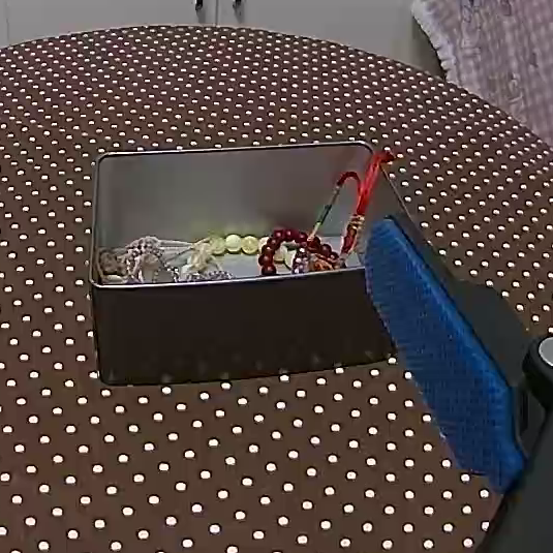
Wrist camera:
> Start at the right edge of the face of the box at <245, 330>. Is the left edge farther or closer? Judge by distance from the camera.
closer
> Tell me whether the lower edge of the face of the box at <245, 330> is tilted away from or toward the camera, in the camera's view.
away
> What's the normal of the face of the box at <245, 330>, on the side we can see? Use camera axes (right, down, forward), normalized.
x=0.21, y=0.71, z=-0.67
